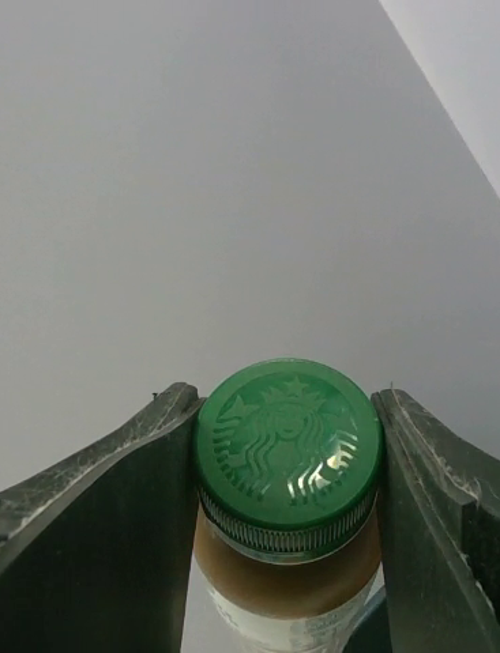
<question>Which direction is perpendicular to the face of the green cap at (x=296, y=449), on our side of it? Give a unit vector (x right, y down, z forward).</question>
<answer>(-0.09, -0.59, -0.80)</answer>
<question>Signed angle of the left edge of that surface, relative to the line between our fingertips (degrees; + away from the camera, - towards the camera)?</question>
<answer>2</answer>
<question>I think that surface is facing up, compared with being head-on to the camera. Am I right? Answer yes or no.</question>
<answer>Yes.</answer>
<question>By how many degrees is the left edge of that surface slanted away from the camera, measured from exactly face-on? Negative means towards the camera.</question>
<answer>2</answer>
